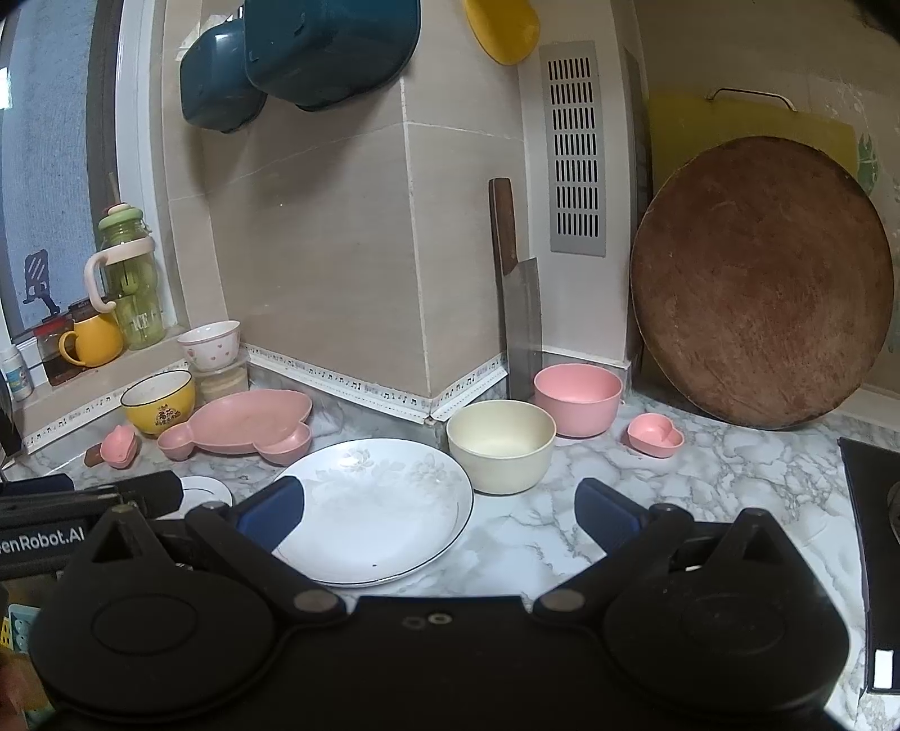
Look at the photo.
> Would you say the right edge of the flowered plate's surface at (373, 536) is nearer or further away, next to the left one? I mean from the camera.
Nearer.
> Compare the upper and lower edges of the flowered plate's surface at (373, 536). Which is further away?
The upper edge.
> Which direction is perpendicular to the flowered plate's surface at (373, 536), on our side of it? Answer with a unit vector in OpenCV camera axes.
x=-0.08, y=-0.91, z=-0.40
